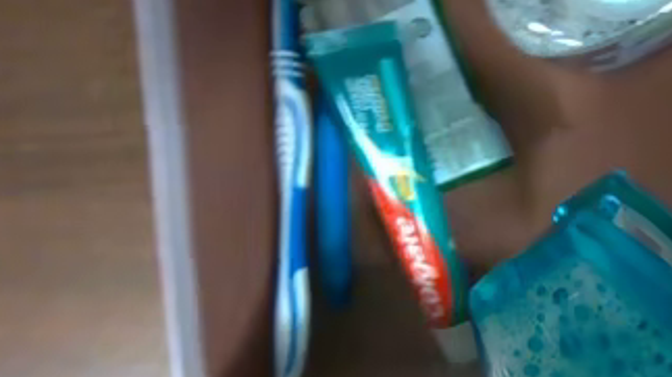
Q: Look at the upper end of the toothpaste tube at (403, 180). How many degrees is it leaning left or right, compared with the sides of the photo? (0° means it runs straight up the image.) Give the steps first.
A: Ends: upper (345, 25); lower (457, 323)
Result: 21° left.
